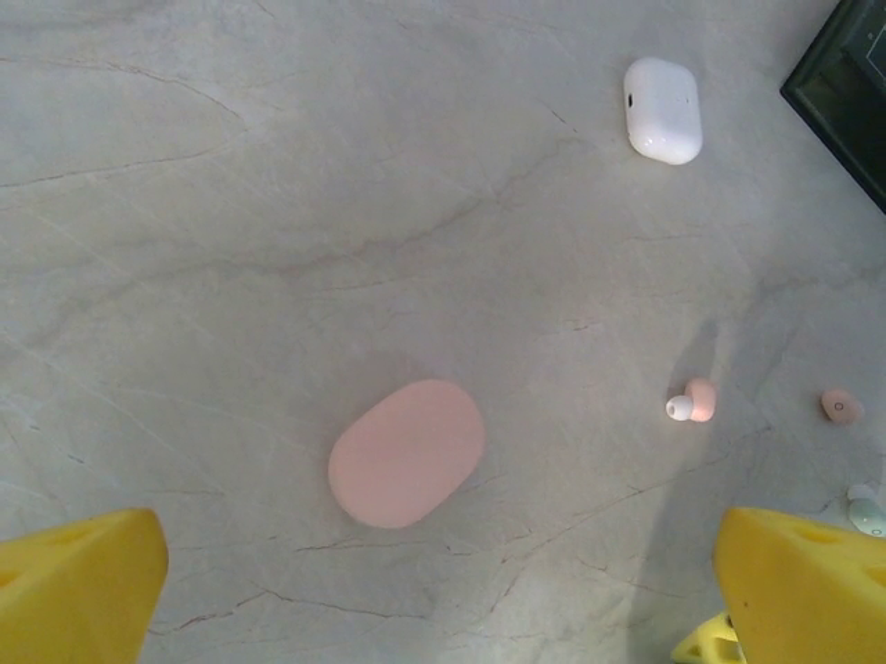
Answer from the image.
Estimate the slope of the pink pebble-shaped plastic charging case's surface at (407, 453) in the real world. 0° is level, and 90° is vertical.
2°
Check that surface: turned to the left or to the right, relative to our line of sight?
right
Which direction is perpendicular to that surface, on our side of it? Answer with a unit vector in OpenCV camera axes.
(0.39, -0.19, -0.90)
